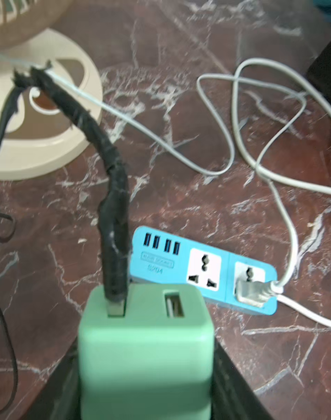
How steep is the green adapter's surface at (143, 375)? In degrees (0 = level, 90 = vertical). 32°
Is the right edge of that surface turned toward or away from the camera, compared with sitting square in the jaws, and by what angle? 2° away from the camera
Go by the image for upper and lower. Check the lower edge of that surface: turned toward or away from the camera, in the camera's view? Away from the camera
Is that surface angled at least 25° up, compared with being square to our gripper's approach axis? No
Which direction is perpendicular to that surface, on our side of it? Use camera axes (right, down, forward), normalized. [0.12, 0.18, -0.98]
